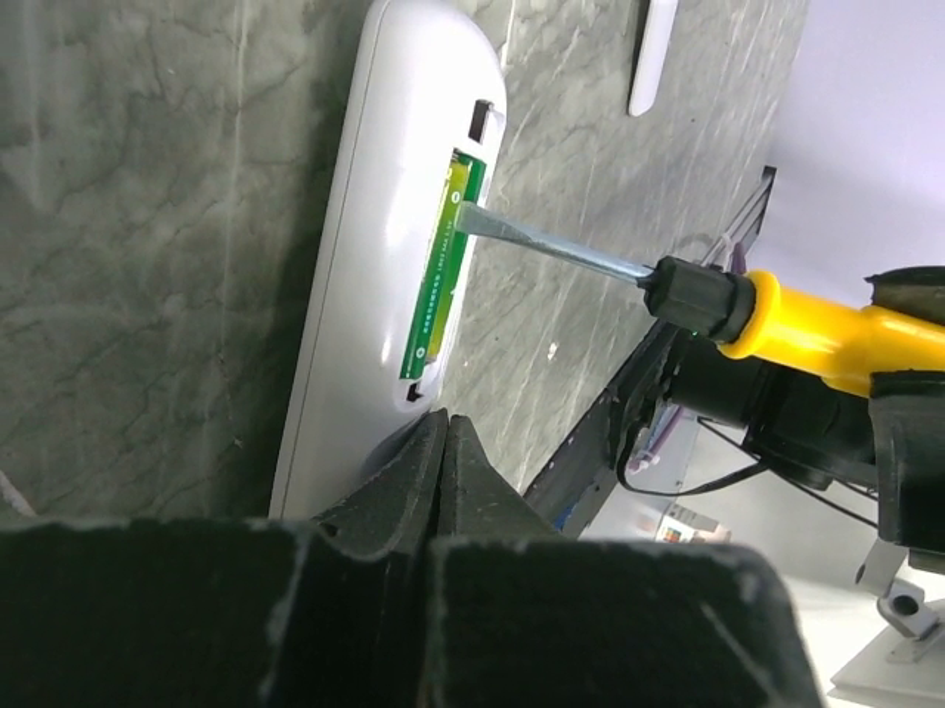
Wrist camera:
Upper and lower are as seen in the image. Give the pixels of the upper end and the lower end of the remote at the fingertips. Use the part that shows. column 447, row 1 and column 327, row 526
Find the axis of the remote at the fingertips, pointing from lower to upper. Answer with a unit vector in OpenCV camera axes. [0.26, -0.93, -0.26]
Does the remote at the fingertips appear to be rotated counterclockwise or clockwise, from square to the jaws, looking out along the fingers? Clockwise.
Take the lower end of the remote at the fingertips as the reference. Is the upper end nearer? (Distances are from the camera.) Yes.
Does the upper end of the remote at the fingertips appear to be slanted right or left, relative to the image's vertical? Right.
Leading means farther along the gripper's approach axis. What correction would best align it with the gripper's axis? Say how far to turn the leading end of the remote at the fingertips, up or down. Turn it 55 deg down.
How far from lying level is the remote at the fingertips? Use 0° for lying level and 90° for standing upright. 2 deg.
